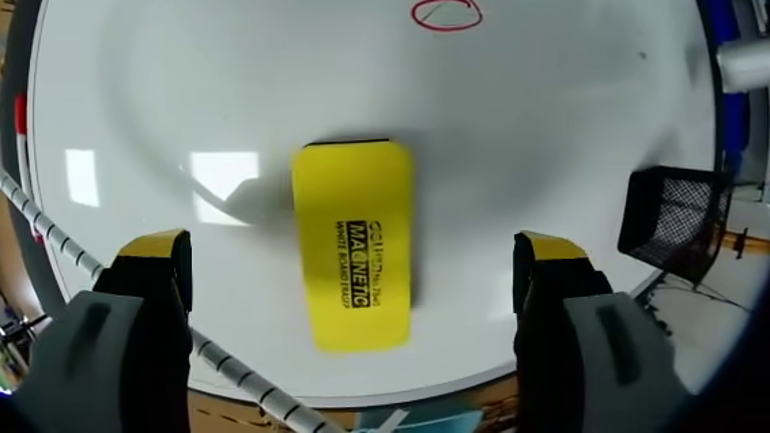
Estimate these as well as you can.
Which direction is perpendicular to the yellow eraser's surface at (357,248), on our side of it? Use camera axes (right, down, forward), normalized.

(0.12, 0.29, -0.95)

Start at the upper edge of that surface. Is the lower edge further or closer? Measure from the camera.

further

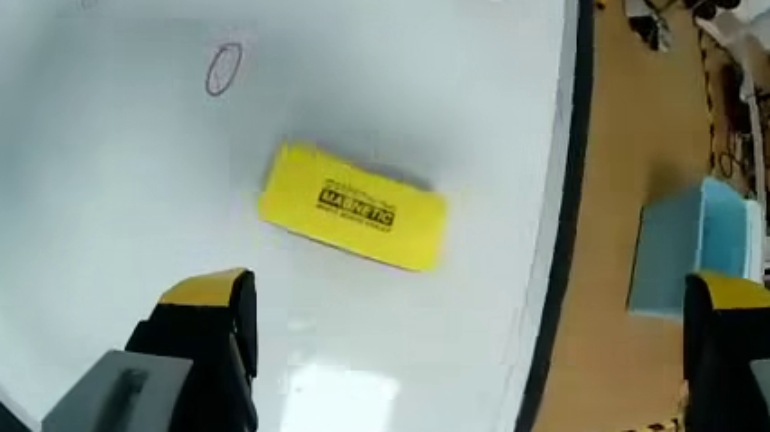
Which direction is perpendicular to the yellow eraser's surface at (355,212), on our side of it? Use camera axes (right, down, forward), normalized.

(0.18, -0.07, -0.98)

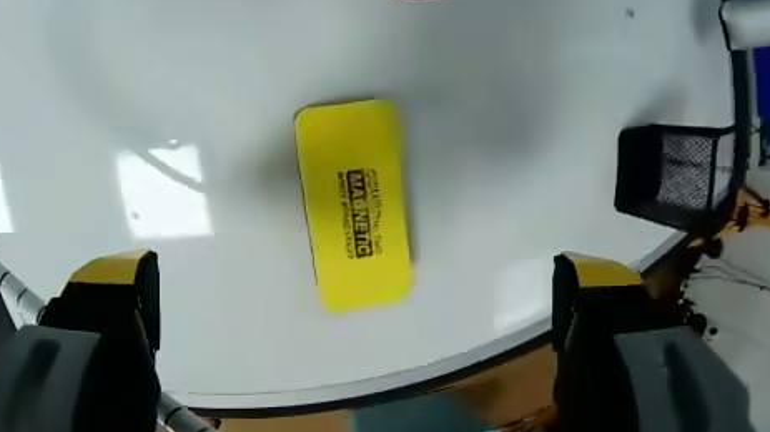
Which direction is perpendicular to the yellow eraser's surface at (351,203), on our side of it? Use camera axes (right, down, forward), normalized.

(0.23, 0.28, -0.93)

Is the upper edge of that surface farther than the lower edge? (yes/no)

no

